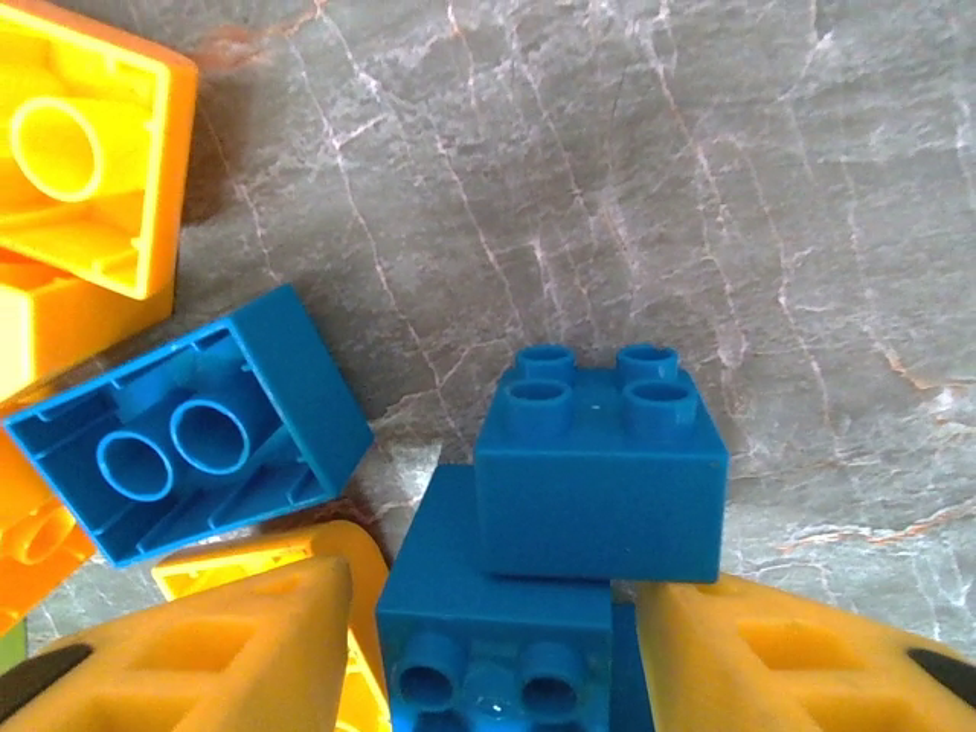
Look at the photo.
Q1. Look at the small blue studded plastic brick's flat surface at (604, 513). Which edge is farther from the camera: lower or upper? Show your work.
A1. Normal (right, down, forward): [-0.13, 0.36, -0.92]
Result: the lower edge

